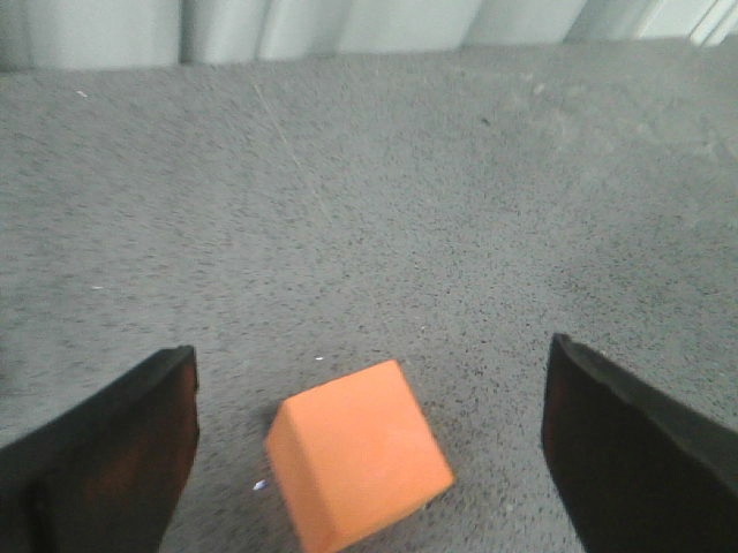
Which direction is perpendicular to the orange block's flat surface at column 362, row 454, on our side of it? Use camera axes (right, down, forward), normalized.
x=0.27, y=-0.59, z=-0.77
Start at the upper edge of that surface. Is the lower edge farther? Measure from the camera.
no
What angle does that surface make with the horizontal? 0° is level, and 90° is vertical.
1 deg
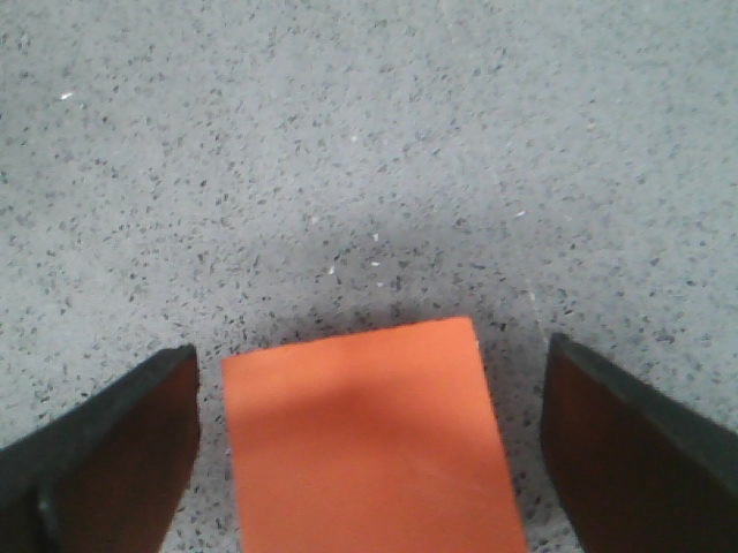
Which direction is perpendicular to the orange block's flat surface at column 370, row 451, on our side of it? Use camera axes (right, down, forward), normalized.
x=0.06, y=-0.33, z=-0.94
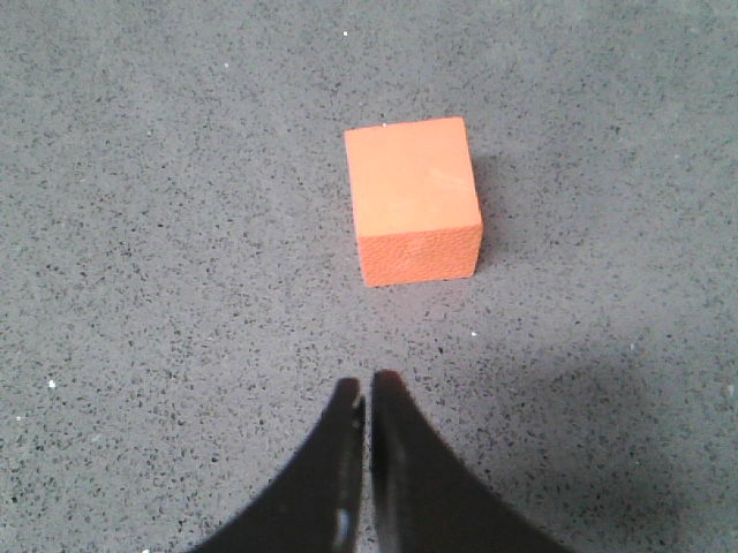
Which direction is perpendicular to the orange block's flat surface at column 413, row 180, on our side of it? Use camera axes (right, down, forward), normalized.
x=-0.06, y=-0.41, z=-0.91
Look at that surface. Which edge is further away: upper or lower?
upper
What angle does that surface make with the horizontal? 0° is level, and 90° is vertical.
1 deg
